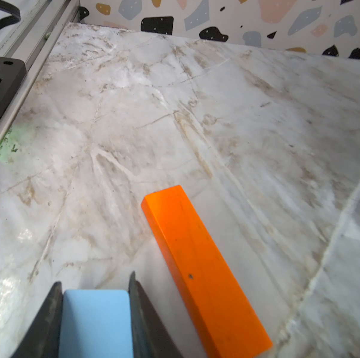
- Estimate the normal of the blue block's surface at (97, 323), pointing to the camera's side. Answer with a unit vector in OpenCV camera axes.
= [0.34, -0.61, -0.72]
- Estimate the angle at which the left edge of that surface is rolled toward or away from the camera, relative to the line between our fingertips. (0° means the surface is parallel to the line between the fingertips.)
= 2° toward
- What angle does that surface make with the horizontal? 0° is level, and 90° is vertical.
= 4°
